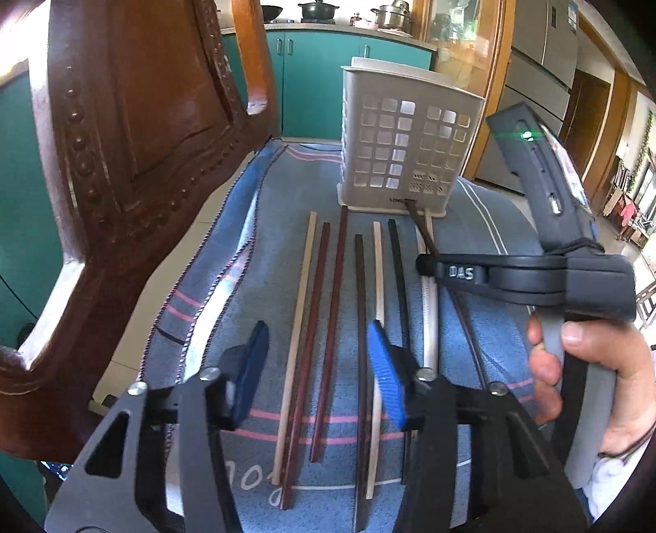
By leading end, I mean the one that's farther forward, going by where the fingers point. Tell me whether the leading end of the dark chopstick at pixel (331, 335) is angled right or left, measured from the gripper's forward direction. right
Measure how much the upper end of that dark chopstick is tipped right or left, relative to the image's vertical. 7 degrees right
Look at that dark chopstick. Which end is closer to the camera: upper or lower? the lower end
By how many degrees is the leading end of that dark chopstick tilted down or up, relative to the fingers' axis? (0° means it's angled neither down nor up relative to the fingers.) 32 degrees up
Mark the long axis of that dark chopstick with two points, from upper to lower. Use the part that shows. (344, 205) and (313, 462)
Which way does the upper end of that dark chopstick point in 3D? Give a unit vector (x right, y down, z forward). [0.11, -0.73, 0.68]
